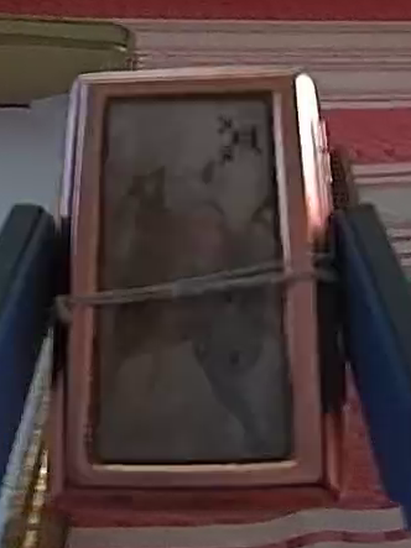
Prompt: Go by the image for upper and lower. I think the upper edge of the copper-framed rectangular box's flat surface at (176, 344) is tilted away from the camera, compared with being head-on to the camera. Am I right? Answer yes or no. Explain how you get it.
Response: Normal (right, down, forward): (-0.03, -0.31, -0.95)
Result: yes

